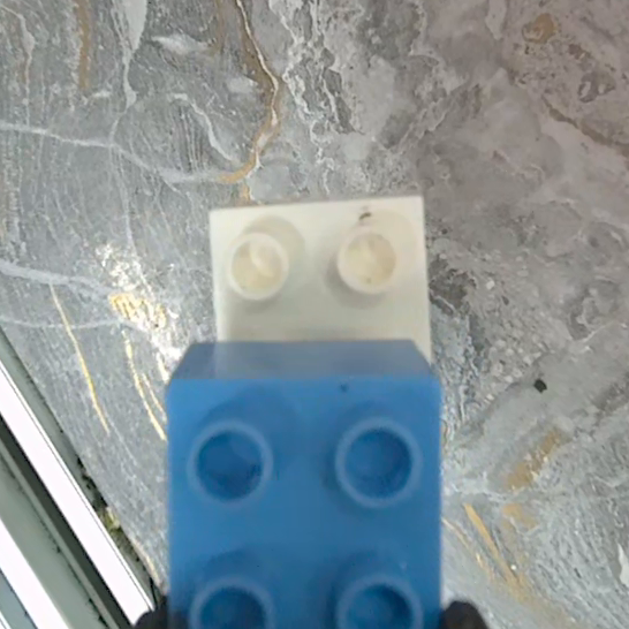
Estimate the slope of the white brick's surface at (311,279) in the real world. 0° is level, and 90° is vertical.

12°

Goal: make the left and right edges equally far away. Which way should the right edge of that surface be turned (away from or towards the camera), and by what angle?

Turn it towards the camera by 3°

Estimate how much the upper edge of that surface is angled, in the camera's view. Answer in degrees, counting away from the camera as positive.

-2

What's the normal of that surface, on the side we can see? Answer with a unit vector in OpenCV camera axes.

[0.05, 0.07, -1.00]

